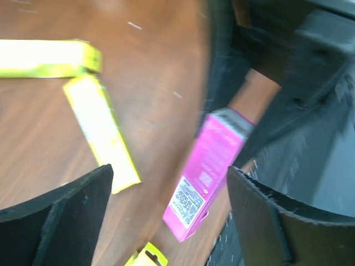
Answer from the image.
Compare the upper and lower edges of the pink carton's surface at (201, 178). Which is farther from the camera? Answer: the lower edge
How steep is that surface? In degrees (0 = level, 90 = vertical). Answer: 61°
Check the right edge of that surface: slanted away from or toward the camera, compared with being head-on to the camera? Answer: toward the camera
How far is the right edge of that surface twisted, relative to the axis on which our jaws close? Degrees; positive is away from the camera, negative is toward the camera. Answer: -46
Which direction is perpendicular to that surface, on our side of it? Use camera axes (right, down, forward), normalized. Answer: x=-0.72, y=0.24, z=-0.65
